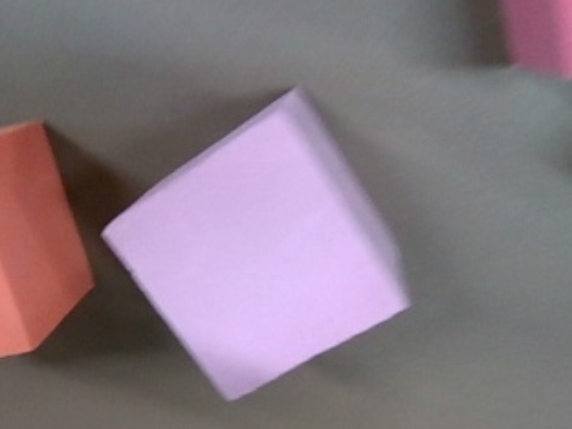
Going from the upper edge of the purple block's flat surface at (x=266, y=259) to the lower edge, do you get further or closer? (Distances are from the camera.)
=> further
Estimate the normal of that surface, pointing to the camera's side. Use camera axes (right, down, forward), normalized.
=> x=-0.07, y=0.22, z=-0.97
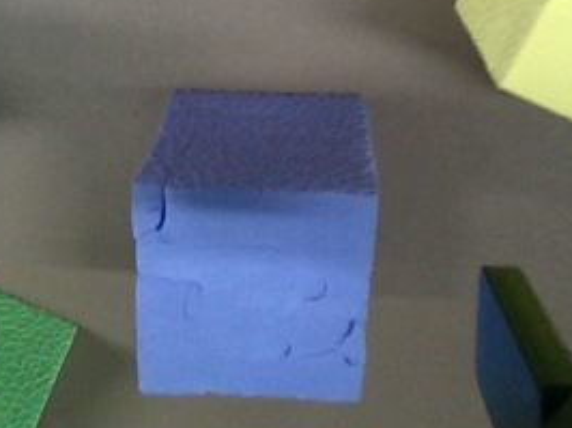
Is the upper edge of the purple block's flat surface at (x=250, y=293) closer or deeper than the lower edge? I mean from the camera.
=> closer
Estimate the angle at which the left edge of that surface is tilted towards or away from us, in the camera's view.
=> away by 3°
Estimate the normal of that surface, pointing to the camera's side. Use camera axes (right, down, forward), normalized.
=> x=0.00, y=0.51, z=-0.86
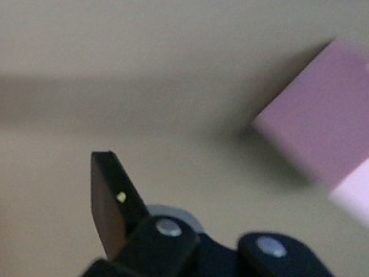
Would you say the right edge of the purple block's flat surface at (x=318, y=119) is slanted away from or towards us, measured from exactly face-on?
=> towards
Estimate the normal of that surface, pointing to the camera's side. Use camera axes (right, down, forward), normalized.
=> x=-0.62, y=-0.52, z=-0.59
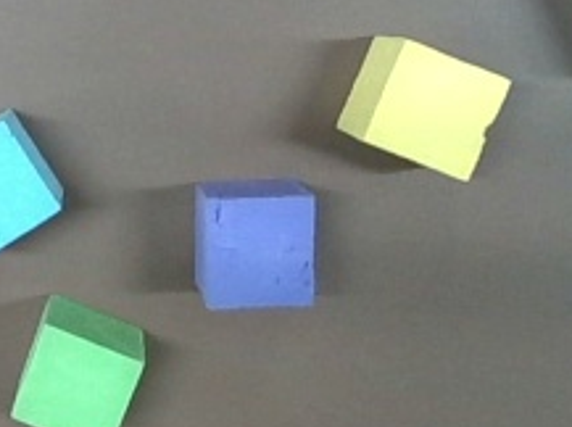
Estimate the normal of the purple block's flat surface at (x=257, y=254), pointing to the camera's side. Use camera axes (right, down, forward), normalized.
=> x=0.18, y=0.20, z=-0.96
